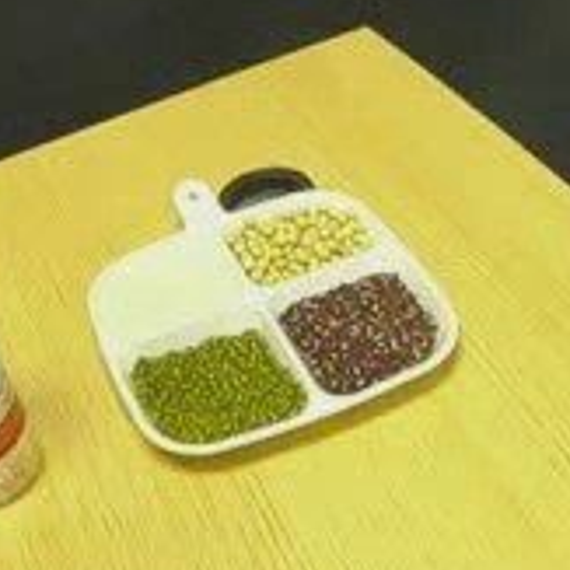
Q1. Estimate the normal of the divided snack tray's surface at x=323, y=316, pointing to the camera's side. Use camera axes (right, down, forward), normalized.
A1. (-0.13, -0.72, -0.69)

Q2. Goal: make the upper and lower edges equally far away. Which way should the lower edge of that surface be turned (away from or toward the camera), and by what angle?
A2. Turn it away from the camera by 44°.

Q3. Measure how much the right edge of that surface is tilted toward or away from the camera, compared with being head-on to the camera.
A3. Toward the camera by 8°.

